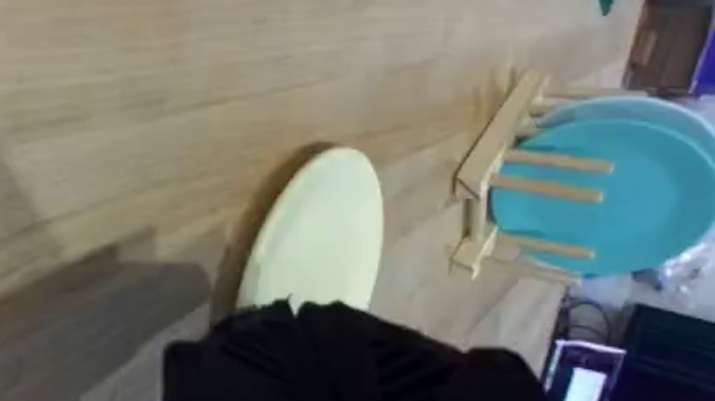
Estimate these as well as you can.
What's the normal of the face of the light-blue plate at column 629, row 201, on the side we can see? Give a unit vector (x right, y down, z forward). x=-0.26, y=0.54, z=-0.80
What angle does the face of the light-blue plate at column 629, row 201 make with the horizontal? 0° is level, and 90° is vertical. 79°
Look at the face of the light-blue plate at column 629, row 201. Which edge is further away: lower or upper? lower
